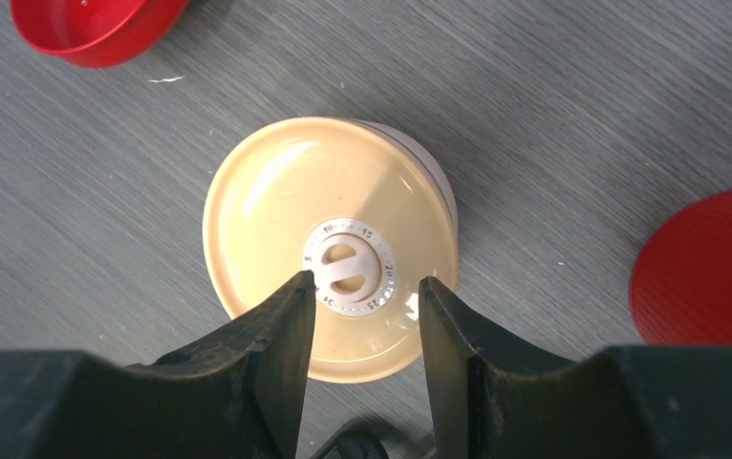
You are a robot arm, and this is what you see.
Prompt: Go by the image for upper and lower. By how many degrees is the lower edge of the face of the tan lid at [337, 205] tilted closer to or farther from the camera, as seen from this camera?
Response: Farther from the camera by 12 degrees

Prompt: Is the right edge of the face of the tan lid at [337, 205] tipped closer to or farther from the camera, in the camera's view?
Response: Closer to the camera

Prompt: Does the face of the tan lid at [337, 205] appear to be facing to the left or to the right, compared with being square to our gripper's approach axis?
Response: To the left

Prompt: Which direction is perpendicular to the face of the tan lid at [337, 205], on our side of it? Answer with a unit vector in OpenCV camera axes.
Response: x=-0.28, y=0.24, z=-0.93

